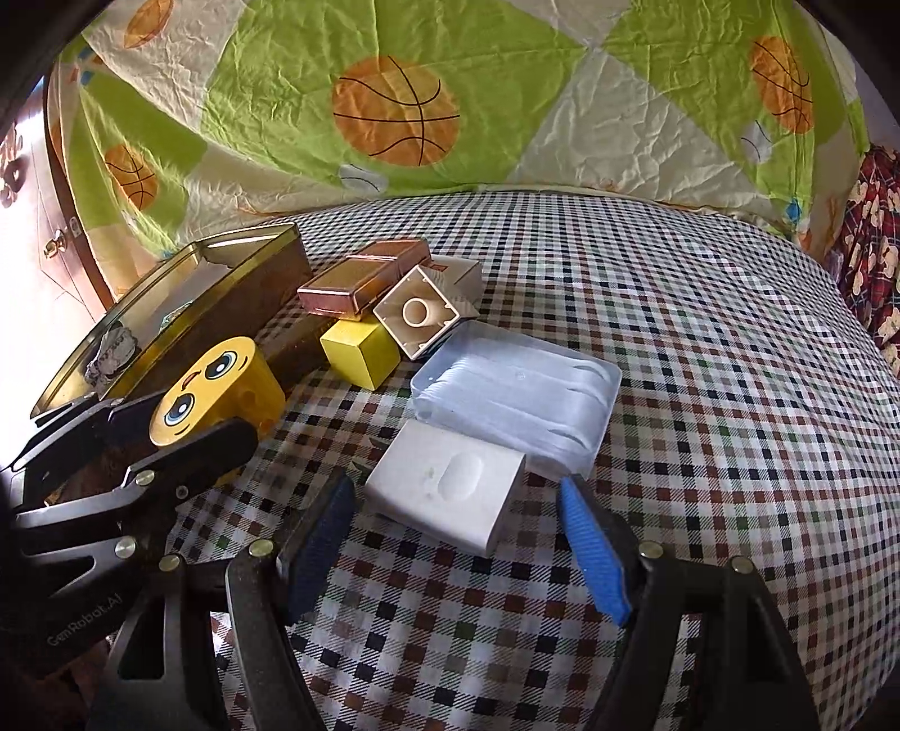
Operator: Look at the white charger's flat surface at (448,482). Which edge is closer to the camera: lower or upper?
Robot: lower
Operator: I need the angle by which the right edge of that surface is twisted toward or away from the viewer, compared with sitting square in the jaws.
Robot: 8 degrees toward
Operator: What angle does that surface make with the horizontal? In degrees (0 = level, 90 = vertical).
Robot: 2 degrees
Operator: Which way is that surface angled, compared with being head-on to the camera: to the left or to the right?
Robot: left
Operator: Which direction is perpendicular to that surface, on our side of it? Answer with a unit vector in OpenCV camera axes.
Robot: (-0.14, -0.72, -0.68)
